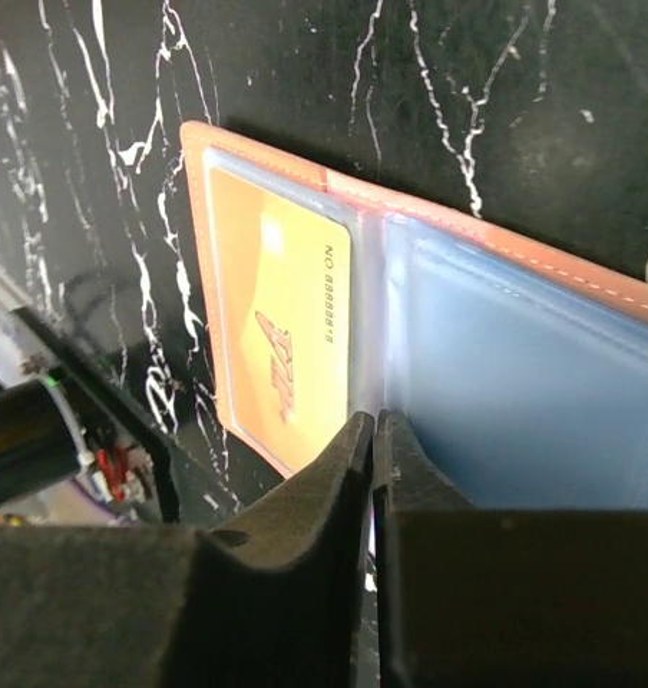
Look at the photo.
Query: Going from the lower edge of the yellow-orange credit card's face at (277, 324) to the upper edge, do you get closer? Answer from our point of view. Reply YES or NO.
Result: YES
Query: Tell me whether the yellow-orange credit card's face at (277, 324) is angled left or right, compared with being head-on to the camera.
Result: left
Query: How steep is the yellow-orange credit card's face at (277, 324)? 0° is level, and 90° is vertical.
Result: 1°
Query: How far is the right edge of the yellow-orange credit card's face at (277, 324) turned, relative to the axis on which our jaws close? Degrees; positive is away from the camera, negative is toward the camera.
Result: -45
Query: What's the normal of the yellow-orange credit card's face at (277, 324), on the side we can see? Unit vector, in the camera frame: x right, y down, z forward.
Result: [-0.77, 0.33, -0.55]
